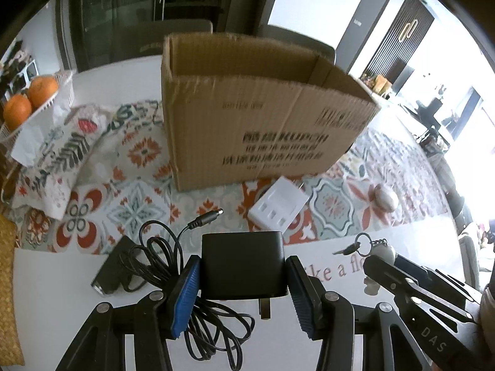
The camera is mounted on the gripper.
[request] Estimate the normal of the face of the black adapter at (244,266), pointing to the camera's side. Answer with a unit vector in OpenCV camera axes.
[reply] x=0.06, y=-0.49, z=-0.87
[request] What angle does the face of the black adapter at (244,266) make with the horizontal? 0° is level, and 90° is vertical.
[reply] 10 degrees
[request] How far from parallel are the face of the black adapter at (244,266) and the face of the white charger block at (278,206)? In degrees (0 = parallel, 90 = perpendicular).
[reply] 8 degrees
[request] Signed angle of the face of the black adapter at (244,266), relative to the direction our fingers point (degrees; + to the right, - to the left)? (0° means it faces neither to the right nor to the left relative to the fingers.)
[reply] 2
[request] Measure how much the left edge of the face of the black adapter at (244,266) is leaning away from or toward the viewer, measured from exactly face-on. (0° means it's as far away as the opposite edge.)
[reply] Toward by 3 degrees
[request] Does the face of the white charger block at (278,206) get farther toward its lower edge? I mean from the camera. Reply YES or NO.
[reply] NO
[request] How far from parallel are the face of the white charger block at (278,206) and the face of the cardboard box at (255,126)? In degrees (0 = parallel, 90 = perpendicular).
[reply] 89 degrees
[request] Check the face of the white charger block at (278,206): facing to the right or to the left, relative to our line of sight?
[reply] Right
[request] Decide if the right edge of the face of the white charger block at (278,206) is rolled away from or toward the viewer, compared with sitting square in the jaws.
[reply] Away
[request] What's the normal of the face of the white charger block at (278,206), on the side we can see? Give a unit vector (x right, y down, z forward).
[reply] x=0.19, y=-0.53, z=-0.83
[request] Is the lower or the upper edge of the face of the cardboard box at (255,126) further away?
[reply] Lower
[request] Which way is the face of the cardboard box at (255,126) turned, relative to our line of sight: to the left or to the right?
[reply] Right
